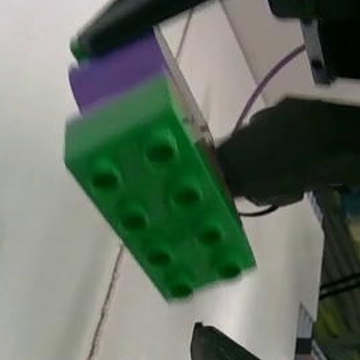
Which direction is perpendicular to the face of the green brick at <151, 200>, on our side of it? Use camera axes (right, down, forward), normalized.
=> x=0.10, y=0.54, z=-0.84
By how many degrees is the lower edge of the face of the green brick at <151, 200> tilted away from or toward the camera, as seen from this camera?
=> 35 deg away
